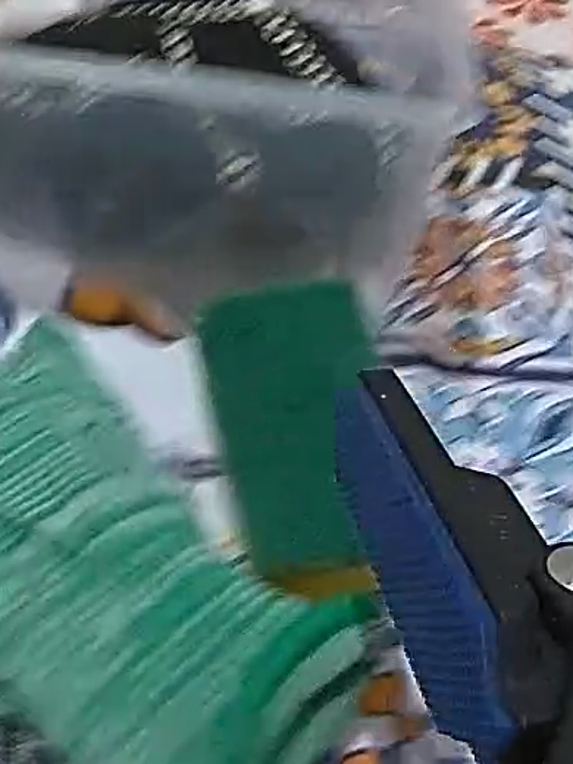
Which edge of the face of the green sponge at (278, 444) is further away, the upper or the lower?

the upper edge

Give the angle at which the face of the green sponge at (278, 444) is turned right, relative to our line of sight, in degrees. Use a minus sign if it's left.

3

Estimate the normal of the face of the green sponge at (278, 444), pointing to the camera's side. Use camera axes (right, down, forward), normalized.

[0.05, -0.52, -0.85]

